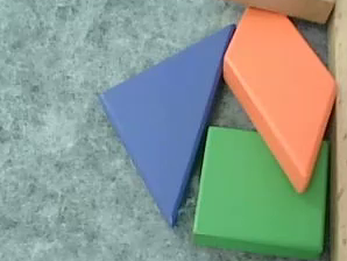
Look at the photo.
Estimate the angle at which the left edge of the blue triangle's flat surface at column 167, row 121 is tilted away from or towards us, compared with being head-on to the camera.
away from us by 4 degrees
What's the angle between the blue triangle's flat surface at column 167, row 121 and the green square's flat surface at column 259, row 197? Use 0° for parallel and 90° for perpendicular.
5 degrees
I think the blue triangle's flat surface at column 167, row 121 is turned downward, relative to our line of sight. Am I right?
no
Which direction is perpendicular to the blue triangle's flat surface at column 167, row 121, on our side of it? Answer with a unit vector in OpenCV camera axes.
[-0.05, -0.44, -0.90]
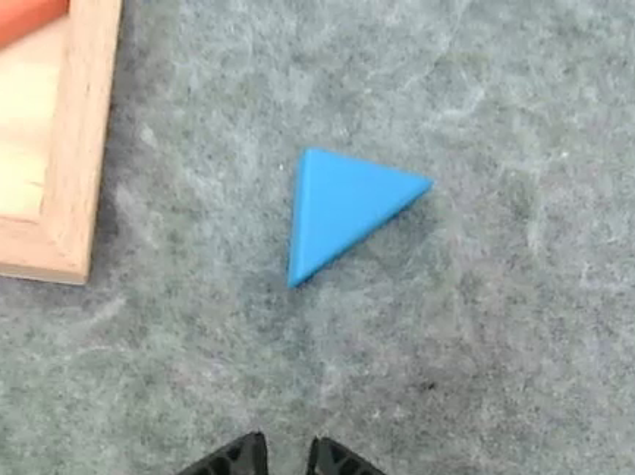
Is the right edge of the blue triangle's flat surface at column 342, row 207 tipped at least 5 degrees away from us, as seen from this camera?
yes
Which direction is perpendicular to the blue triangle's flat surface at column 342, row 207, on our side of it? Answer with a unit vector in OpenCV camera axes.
[0.31, -0.32, -0.90]
